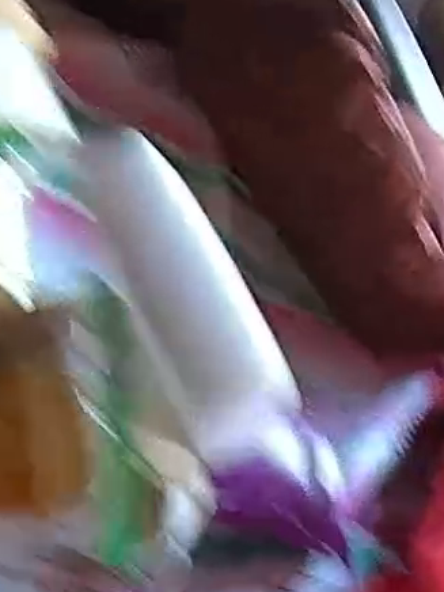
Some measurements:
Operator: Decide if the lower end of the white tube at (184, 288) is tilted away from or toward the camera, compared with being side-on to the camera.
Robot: toward the camera
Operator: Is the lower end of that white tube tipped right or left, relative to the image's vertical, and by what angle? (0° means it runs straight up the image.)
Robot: 27° right
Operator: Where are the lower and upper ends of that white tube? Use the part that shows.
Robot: (260, 448) and (99, 133)
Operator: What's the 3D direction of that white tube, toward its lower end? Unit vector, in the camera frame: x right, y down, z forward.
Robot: (0.43, 0.89, -0.14)
